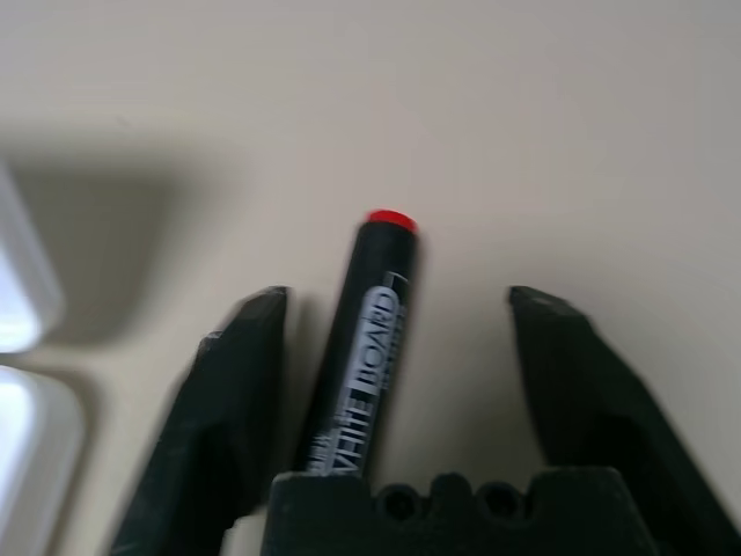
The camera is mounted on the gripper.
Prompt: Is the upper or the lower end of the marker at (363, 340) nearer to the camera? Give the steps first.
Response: Ends: lower (331, 479); upper (392, 211)
Axis, upper to lower (right, down, forward): x=-0.21, y=0.90, z=-0.39
Result: lower

